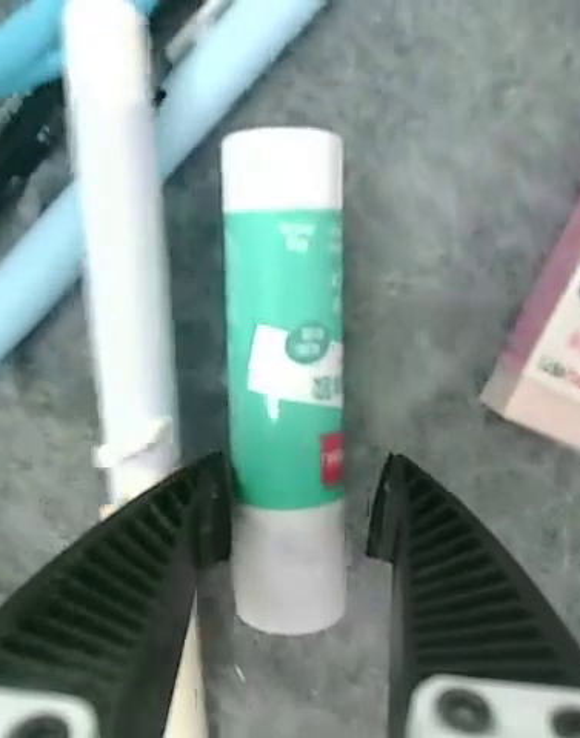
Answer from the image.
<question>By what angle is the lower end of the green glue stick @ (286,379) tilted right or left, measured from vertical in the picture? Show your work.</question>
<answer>Ends: lower (295,634); upper (278,127)
Result: 2 degrees right</answer>
